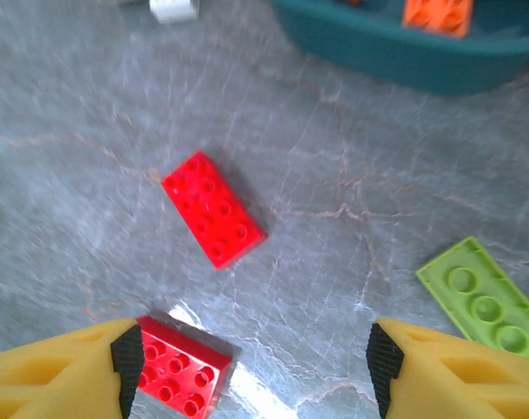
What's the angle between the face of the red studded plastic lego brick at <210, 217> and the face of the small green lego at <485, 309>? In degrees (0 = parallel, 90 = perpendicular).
3 degrees
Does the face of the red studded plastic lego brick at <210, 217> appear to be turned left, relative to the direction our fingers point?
Yes
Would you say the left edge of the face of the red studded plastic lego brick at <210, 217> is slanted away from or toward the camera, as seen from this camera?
Away
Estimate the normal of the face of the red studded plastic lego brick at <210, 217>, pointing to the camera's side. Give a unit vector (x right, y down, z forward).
x=-0.23, y=-0.11, z=-0.97
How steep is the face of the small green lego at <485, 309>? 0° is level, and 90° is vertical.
3 degrees
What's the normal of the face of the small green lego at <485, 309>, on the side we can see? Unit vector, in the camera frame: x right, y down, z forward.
x=-0.18, y=-0.09, z=-0.98
